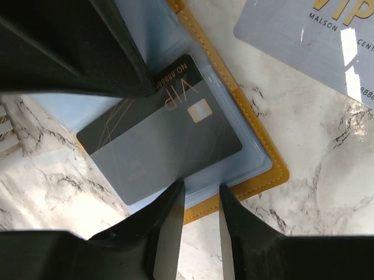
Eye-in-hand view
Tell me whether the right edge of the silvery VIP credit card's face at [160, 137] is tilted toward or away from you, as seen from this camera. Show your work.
Normal (right, down, forward): [-0.24, 0.37, -0.90]
Result: toward me
